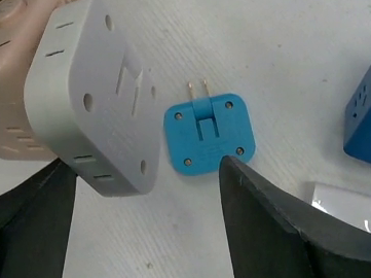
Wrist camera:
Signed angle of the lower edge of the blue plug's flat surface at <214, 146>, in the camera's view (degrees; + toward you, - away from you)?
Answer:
5
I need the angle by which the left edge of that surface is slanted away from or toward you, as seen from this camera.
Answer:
0 degrees.
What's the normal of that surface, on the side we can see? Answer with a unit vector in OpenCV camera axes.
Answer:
(-0.07, -0.11, -0.99)
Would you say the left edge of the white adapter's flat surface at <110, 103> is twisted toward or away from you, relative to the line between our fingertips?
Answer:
Toward.
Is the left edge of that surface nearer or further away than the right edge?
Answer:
Nearer.
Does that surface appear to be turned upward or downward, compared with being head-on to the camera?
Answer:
Up.
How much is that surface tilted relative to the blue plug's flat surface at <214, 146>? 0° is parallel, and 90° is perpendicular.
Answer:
72 degrees.
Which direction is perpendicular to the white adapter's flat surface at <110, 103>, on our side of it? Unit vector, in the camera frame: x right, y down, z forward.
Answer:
(0.92, -0.13, -0.36)
